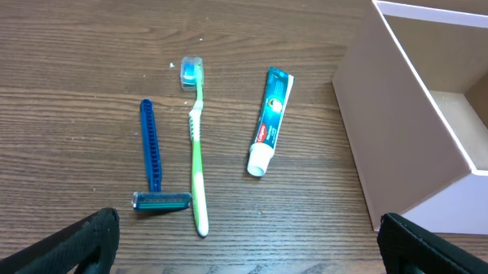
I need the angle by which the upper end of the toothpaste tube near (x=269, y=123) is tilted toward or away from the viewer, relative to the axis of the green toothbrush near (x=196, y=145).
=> away by 8 deg
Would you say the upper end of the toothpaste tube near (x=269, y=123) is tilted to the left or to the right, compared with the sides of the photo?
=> right
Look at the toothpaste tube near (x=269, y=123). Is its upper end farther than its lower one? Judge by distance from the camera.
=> yes
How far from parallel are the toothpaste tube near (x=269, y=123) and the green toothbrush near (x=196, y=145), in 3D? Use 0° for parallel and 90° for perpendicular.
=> 23 deg
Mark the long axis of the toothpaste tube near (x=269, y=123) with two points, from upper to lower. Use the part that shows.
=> (x=282, y=69) and (x=256, y=176)
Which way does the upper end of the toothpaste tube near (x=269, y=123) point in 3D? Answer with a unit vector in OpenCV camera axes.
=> [0.24, -0.74, 0.63]
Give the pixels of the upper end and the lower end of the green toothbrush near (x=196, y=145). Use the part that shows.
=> (x=193, y=57) and (x=200, y=237)
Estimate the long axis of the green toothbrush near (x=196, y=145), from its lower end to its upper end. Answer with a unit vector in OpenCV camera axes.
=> [-0.13, -0.82, 0.56]
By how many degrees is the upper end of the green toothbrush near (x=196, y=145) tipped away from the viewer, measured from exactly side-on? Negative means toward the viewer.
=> 37
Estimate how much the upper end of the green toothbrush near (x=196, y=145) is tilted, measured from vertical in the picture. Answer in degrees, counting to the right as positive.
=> -2
